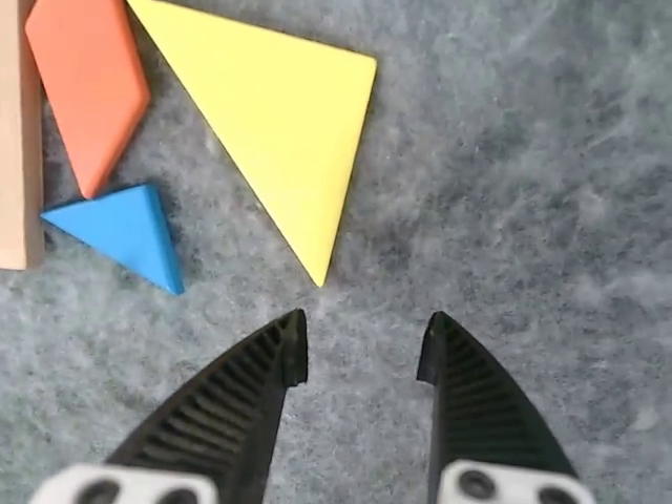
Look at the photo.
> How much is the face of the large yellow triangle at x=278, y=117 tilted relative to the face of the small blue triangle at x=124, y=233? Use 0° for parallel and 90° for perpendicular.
4 degrees
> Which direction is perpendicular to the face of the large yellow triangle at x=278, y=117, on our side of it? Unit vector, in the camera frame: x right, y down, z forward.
x=-0.04, y=0.25, z=-0.97
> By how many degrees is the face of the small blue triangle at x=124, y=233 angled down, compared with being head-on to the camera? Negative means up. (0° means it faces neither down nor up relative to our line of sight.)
11
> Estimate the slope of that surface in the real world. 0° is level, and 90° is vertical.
3 degrees
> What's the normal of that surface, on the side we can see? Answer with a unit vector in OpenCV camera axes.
x=-0.07, y=0.20, z=-0.98
